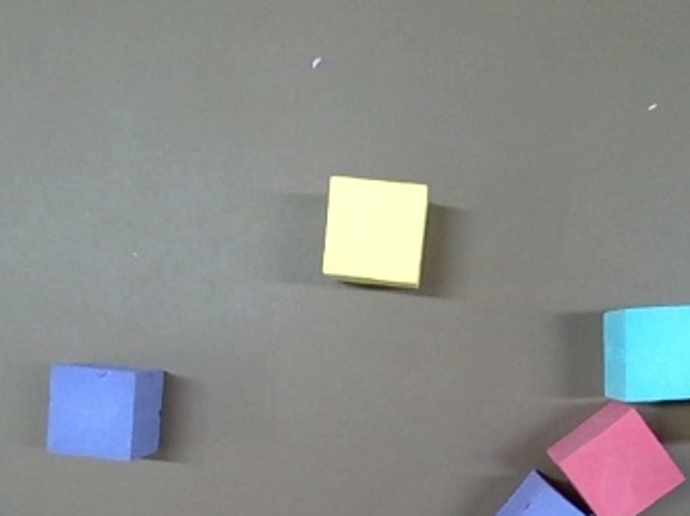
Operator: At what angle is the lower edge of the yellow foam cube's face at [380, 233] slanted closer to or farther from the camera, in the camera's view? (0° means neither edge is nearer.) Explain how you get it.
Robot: Normal (right, down, forward): x=-0.08, y=-0.10, z=-0.99
Result: closer to the camera by 8 degrees
